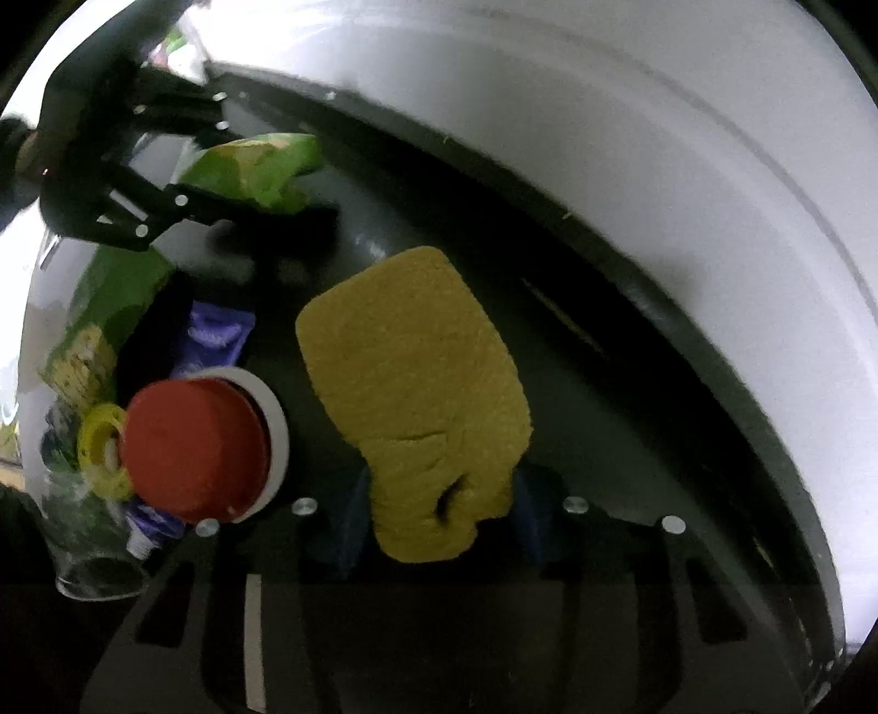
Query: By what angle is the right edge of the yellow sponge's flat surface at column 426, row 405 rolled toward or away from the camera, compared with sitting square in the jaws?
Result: 3° away
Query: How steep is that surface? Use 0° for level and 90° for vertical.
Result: 20°
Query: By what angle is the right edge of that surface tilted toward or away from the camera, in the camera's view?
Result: 0°
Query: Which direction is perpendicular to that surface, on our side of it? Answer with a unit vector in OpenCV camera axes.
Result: (0.04, -0.01, -1.00)
